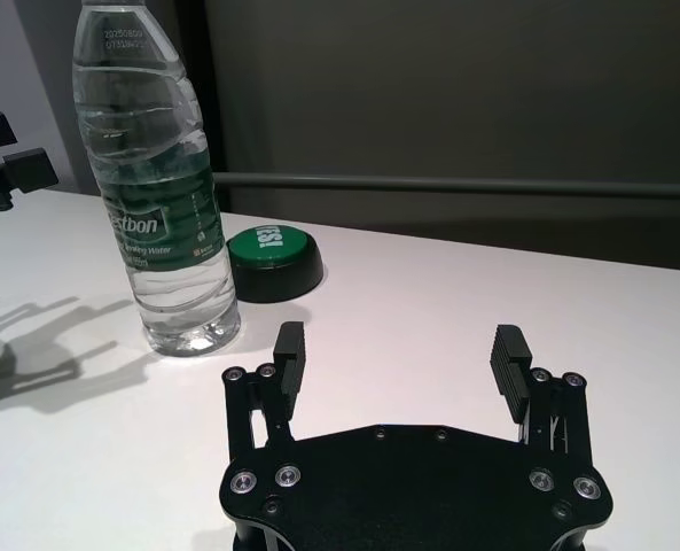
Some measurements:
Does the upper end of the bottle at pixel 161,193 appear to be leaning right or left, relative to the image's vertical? Left.
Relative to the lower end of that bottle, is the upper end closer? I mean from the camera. Yep.
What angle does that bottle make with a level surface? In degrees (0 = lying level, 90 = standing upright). 87°.
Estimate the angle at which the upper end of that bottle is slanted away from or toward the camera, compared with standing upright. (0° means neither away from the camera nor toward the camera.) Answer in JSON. {"direction": "away", "degrees": 3}
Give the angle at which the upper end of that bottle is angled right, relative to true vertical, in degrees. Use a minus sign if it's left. -1
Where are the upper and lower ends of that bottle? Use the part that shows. 108,0 and 204,352
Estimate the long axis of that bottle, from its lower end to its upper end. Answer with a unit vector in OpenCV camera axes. (-0.07, -0.88, -0.48)
